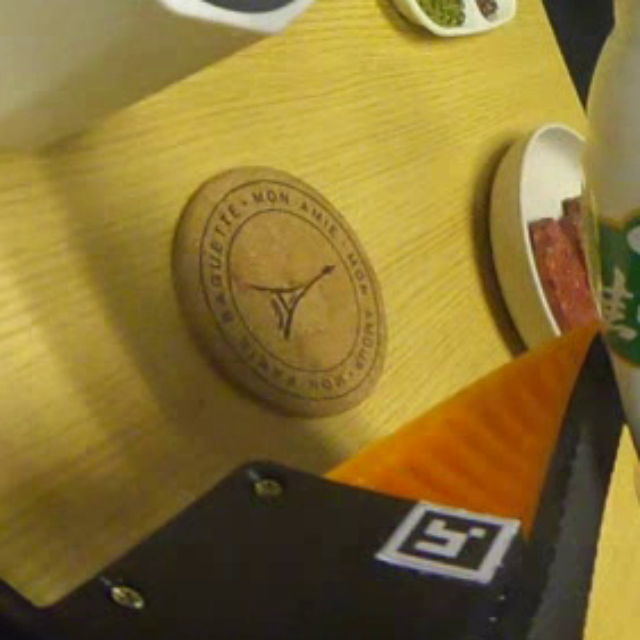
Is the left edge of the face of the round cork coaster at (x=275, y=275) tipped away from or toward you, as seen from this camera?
toward me
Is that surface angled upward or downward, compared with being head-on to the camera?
upward
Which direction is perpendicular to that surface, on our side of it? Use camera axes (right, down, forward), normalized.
[0.65, -0.25, -0.72]
